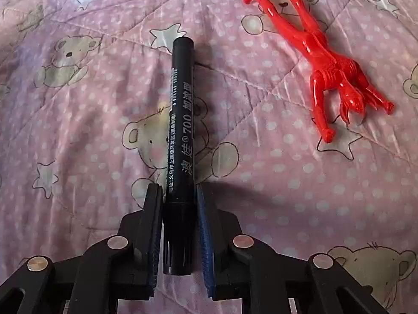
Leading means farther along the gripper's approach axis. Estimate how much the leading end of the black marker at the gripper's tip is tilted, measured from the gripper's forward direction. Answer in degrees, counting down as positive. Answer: -51
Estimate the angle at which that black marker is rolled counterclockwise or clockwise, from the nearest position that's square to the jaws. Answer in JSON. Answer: {"direction": "clockwise", "degrees": 2}
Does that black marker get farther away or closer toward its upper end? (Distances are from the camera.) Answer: farther away
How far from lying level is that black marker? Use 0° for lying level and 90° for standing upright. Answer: 2°
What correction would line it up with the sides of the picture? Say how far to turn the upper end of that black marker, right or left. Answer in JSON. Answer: {"turn": "left", "degrees": 1}
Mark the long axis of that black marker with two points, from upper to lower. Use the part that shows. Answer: (182,36) and (177,275)
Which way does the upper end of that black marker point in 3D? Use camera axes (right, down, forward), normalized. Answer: [-0.02, -0.95, 0.30]
